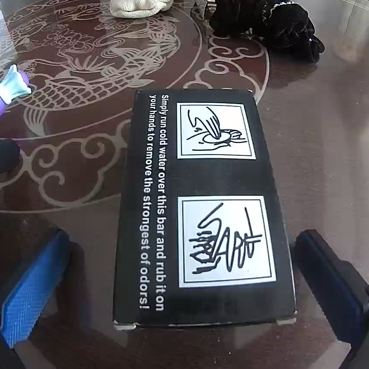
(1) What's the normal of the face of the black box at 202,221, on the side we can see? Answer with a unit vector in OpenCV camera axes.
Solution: x=0.01, y=-0.50, z=-0.87
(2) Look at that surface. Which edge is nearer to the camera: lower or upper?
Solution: the lower edge
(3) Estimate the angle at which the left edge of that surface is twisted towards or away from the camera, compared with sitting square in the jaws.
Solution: 0°
